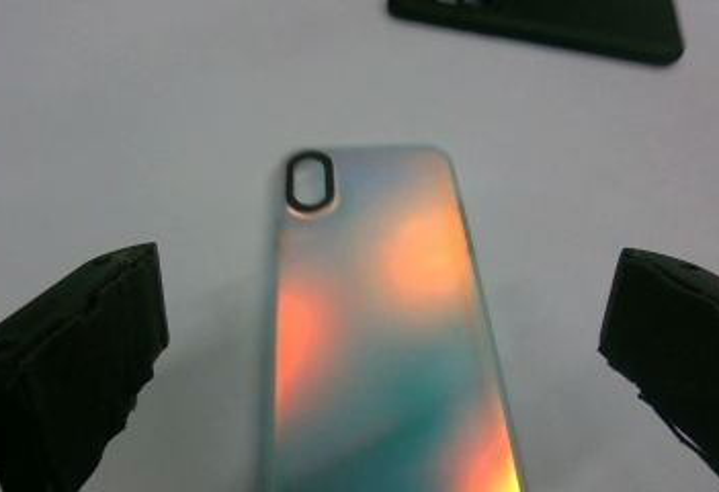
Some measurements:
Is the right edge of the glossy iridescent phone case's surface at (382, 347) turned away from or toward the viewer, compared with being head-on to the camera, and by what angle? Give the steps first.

Normal (right, down, forward): x=0.05, y=-0.52, z=-0.85
Result: away from the viewer by 6 deg

